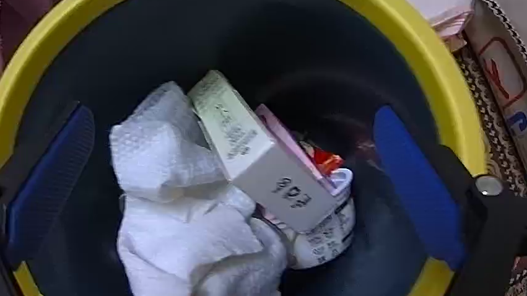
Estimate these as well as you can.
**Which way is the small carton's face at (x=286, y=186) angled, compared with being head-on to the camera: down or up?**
Down.

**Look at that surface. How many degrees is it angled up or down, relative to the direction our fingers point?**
3 degrees up.

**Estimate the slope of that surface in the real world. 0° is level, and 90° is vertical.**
53 degrees.

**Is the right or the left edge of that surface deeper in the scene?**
The right edge.

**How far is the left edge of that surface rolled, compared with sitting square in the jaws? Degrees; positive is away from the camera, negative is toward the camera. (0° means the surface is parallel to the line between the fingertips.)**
-17

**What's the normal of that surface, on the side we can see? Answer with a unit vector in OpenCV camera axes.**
x=0.36, y=0.52, z=-0.78

